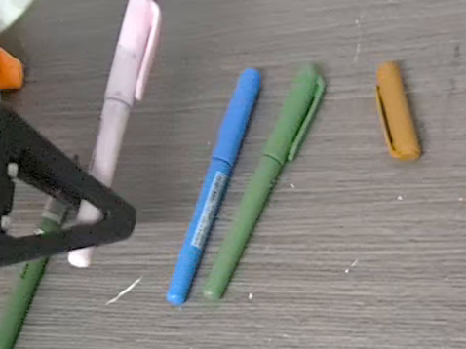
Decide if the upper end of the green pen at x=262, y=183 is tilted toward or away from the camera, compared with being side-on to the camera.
Away from the camera.
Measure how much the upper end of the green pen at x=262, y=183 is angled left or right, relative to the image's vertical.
26 deg right.
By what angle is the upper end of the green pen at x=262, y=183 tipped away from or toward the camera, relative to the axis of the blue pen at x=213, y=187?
6 deg toward the camera.
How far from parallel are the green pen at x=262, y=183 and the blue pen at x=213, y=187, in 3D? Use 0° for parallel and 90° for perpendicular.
10 deg.
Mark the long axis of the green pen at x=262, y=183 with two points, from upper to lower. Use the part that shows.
x=319, y=69 and x=206, y=297
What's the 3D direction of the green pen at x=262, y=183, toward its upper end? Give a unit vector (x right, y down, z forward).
x=0.46, y=-0.86, z=0.23
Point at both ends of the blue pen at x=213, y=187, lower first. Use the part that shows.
x=173, y=305 and x=254, y=68
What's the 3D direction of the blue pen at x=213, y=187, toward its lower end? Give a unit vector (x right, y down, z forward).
x=-0.32, y=0.88, z=-0.34
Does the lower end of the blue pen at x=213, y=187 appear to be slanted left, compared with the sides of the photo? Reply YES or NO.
YES
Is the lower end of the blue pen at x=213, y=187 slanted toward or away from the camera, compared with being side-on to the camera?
Toward the camera.
